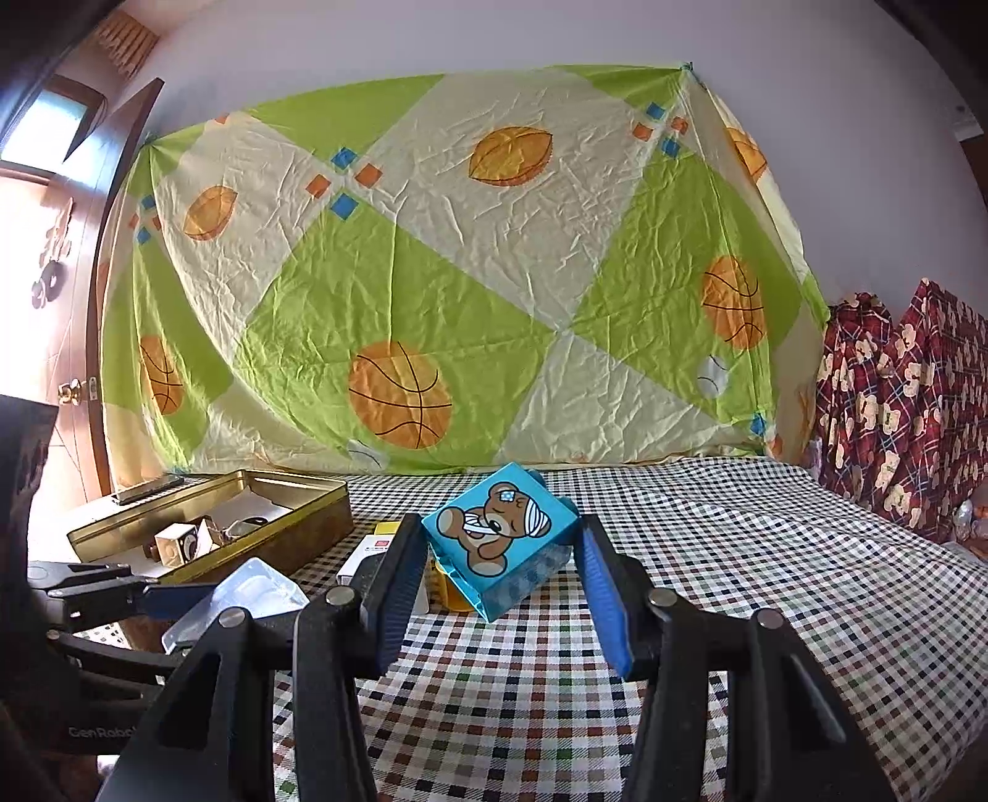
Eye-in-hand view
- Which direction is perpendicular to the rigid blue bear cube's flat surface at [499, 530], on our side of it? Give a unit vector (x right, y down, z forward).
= [-0.08, -0.74, -0.66]
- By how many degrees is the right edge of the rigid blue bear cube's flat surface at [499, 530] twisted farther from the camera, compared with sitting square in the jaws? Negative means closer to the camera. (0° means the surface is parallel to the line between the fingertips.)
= -4
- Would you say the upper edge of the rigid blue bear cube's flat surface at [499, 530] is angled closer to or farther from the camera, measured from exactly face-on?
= farther
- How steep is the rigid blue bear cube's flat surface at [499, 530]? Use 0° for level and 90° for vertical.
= 37°
